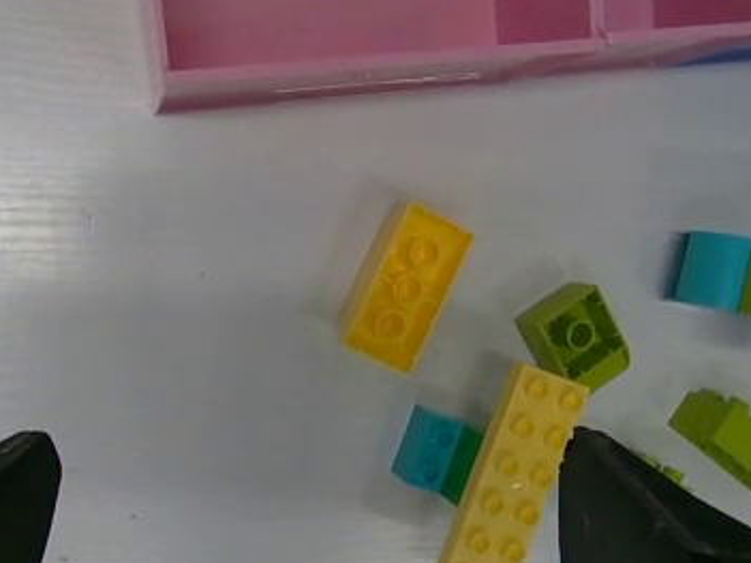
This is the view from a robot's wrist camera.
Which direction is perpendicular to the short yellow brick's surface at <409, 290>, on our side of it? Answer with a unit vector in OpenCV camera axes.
x=0.28, y=0.03, z=-0.96
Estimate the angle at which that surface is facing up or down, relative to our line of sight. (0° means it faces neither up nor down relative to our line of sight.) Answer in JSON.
{"direction": "down", "degrees": 3}
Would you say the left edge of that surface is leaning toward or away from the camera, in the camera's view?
Toward
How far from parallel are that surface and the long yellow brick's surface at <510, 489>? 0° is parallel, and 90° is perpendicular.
2 degrees
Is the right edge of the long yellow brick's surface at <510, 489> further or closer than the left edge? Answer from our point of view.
Further
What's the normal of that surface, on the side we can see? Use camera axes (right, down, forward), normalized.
x=0.25, y=0.02, z=-0.97
